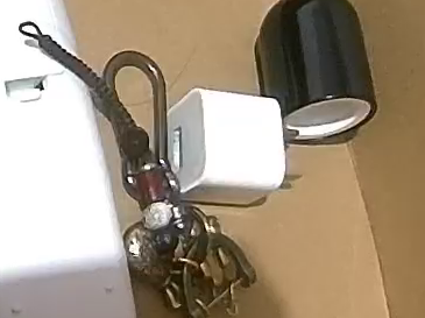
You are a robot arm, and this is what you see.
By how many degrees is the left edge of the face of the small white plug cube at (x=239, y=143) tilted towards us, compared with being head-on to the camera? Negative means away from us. 36
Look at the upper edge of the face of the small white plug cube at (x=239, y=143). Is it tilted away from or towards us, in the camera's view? away from us
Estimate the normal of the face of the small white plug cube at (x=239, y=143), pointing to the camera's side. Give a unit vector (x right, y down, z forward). x=0.54, y=-0.21, z=-0.81
